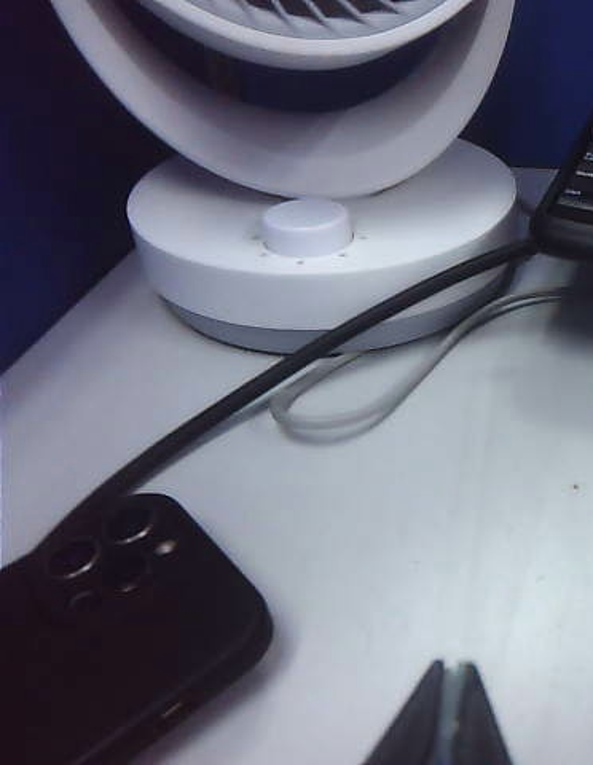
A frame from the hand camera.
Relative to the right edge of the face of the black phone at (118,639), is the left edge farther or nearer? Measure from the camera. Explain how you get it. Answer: Normal (right, down, forward): [-0.10, -0.81, -0.57]
Result: farther
